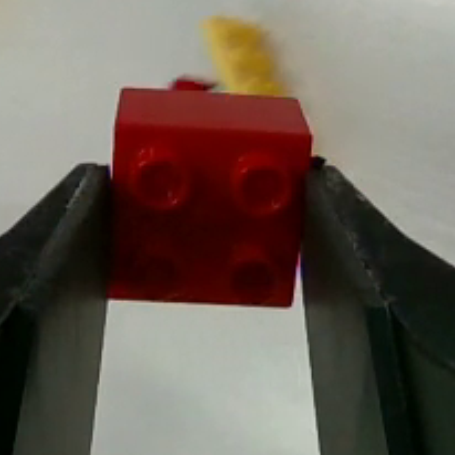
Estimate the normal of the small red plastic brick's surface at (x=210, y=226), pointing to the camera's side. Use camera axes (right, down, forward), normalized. [0.06, 0.40, -0.91]
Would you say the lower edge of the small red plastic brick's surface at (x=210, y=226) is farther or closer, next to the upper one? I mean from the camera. farther
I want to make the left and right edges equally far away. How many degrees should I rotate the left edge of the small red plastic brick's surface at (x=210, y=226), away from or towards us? turn it 2° away from us
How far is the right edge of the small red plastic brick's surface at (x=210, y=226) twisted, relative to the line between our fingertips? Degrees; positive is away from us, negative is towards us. 3
